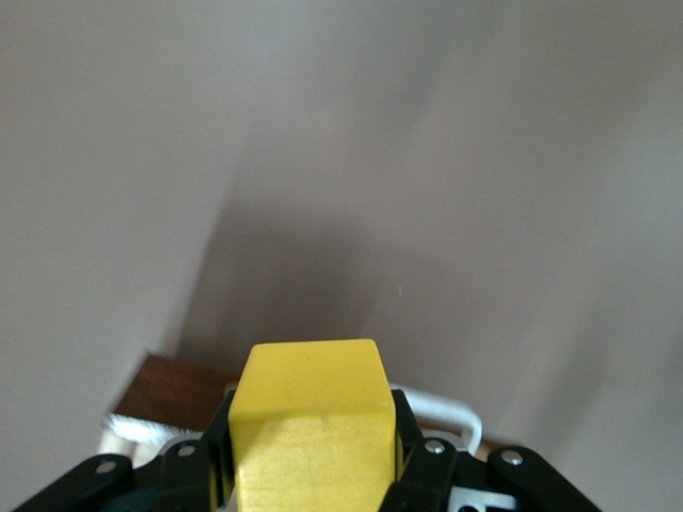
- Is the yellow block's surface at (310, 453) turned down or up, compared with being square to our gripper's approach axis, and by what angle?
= down by 5 degrees
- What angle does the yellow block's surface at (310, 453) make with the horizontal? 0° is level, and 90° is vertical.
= 7 degrees
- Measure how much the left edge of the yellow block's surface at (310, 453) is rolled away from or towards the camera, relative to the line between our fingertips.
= towards by 3 degrees
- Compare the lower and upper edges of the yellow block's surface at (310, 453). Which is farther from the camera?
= lower
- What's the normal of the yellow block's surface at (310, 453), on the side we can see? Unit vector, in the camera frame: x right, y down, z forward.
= x=0.05, y=0.20, z=-0.98
